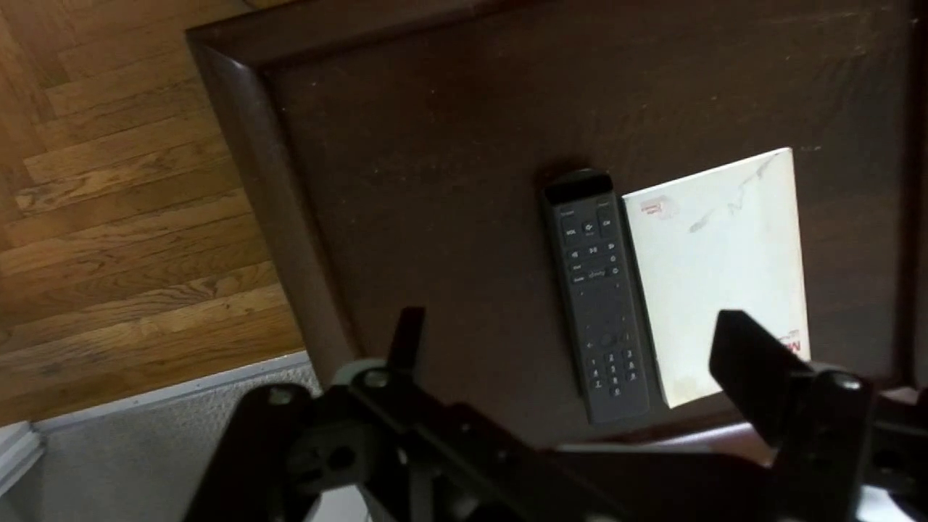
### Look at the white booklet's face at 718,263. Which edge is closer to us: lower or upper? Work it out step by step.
Normal (right, down, forward): x=0.03, y=0.31, z=-0.95
Result: the upper edge

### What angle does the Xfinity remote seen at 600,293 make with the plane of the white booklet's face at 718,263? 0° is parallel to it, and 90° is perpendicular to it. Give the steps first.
Ends: lower 623,420; upper 579,171
Axis, upper to lower (right, down, forward): x=0.24, y=0.92, z=0.30
Other normal: x=0.03, y=0.31, z=-0.95
Result: 0°

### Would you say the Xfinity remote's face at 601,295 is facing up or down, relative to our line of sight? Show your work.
Normal (right, down, forward): x=0.01, y=0.32, z=-0.95
Result: down

